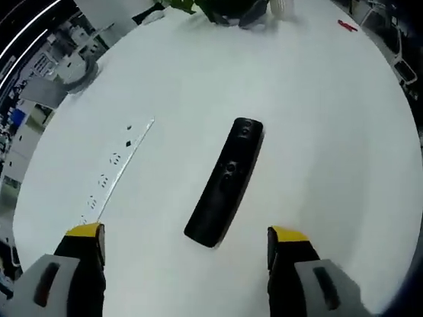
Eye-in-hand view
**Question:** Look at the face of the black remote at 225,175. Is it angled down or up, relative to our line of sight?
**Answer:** up

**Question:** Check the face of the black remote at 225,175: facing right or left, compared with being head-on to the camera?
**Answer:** left

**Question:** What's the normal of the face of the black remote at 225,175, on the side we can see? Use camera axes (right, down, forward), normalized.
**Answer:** (-0.23, -0.36, -0.90)

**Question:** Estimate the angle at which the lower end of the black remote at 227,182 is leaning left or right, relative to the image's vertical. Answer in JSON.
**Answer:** {"direction": "left", "degrees": 24}

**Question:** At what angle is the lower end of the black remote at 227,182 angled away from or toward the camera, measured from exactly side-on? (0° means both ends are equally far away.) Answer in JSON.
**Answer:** {"direction": "toward", "degrees": 11}

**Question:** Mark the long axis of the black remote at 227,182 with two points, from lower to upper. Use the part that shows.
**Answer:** 197,242 and 251,118

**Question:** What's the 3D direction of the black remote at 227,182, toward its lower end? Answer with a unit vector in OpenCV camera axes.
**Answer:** (-0.40, 0.88, -0.25)

